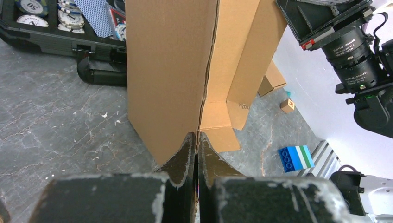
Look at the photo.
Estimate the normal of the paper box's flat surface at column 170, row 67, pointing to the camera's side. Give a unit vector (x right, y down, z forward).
x=-0.80, y=0.29, z=-0.52
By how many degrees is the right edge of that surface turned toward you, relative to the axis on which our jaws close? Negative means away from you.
53
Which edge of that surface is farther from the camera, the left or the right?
the left edge
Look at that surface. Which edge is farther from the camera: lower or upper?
the lower edge
